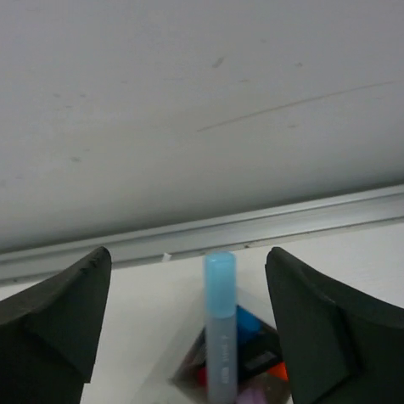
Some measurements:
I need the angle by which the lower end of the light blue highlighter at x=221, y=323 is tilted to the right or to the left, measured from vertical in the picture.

to the right by 2 degrees

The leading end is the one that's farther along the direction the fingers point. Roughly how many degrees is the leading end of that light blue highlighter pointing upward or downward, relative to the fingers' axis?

upward by 43 degrees

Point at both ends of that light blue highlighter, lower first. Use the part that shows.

x=223, y=403 and x=219, y=252

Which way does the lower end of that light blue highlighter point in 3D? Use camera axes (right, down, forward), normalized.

x=0.03, y=1.00, z=0.02

